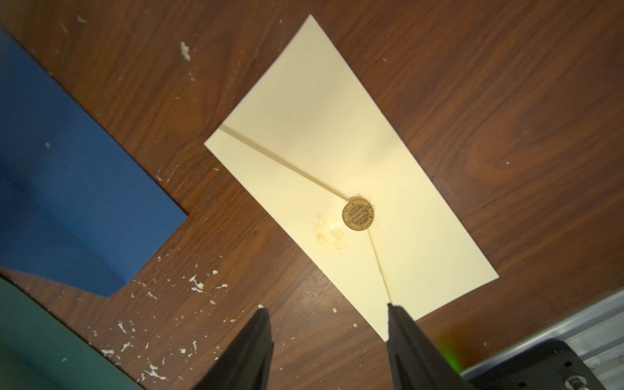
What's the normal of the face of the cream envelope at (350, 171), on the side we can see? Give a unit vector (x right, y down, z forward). (-0.11, 0.23, -0.97)
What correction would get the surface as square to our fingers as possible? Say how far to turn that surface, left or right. turn it right by 5 deg
